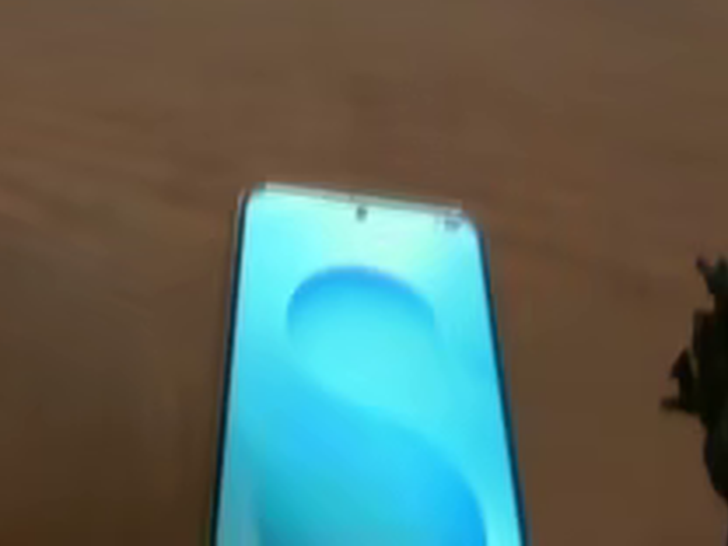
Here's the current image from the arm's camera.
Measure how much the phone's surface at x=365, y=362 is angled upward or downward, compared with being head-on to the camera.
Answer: 38 degrees upward
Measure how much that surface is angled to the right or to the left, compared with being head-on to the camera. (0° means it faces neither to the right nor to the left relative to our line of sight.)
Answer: 13 degrees to the right
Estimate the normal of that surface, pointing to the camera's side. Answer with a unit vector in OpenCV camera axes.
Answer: [0.18, -0.66, -0.73]
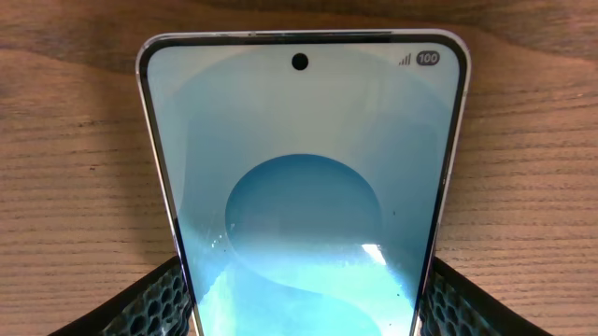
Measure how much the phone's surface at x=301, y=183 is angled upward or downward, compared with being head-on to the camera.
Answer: 26 degrees downward
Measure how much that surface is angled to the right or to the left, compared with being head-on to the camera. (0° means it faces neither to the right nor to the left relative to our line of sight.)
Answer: 3 degrees to the left
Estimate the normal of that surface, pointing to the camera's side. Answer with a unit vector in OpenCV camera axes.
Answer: [-0.05, 0.39, -0.92]
